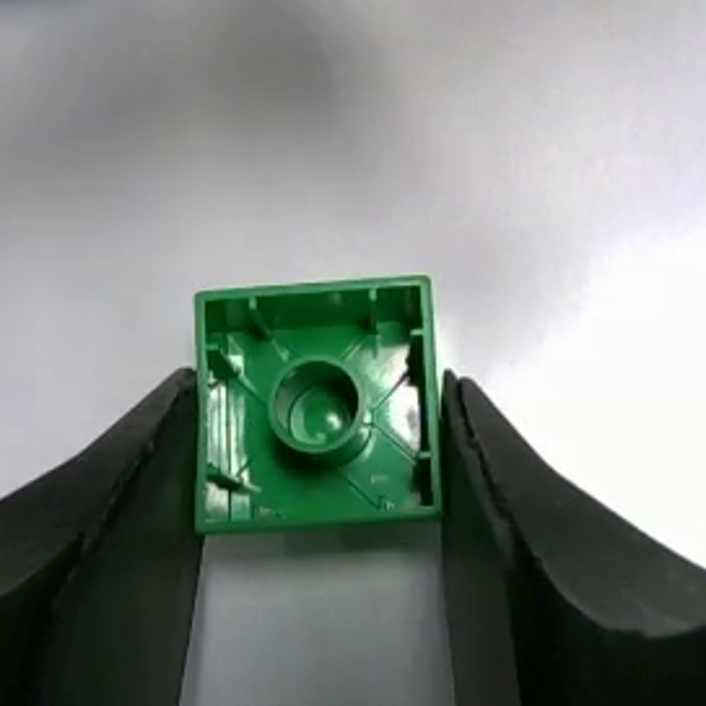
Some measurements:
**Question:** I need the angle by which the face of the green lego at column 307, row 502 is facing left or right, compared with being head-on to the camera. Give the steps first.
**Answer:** Normal (right, down, forward): [-0.05, -0.28, -0.96]
Result: 5° left

